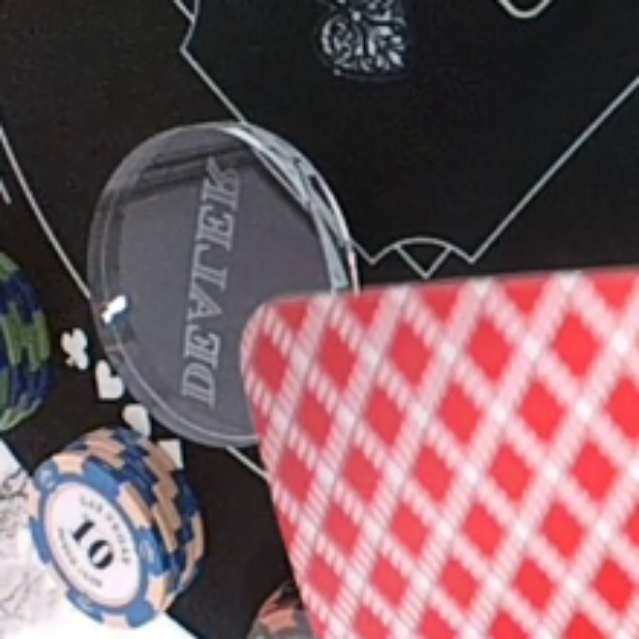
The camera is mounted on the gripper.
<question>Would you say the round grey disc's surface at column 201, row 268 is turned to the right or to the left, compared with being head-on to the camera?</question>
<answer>to the left</answer>
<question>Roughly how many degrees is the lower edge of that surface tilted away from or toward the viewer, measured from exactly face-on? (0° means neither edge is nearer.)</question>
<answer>15° away from the viewer</answer>
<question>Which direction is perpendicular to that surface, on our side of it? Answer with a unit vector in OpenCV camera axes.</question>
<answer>x=-0.48, y=0.25, z=-0.84</answer>
